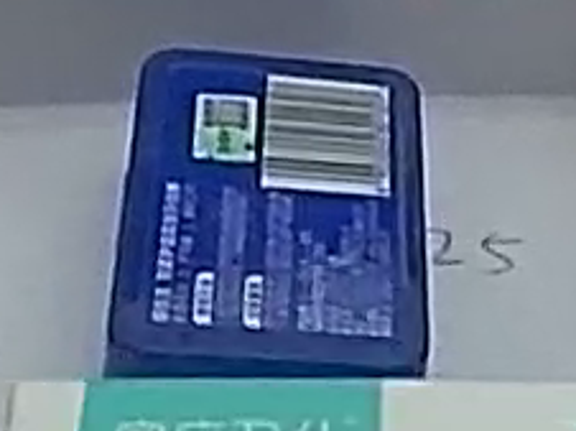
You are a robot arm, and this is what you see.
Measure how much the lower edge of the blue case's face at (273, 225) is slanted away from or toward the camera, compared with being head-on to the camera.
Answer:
47 degrees toward
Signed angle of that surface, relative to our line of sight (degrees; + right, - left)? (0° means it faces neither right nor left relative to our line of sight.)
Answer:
6
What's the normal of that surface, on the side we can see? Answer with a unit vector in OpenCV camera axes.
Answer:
(0.07, -0.74, -0.67)
